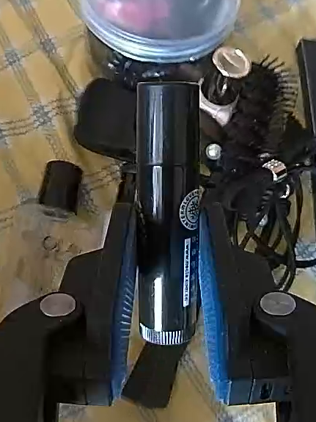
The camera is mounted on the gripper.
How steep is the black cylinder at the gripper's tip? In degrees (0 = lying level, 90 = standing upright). 29°
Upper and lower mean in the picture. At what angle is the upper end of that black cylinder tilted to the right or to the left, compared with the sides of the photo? 0°
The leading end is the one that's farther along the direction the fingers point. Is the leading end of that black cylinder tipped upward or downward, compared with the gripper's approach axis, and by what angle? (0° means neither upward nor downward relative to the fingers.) upward by 73°
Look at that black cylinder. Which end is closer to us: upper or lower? the upper end
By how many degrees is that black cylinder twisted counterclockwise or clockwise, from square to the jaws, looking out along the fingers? 0°
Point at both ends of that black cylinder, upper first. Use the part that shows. [167, 82] and [167, 344]
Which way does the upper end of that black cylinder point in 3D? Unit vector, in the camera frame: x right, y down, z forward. [0.00, -0.98, -0.20]
